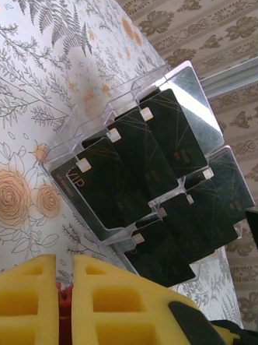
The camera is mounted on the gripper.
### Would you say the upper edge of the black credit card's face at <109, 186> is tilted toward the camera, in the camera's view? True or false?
true

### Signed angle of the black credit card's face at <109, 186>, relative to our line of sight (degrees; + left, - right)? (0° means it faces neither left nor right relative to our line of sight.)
-16

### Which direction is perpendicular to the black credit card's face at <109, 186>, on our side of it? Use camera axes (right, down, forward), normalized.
[0.30, 0.37, -0.88]

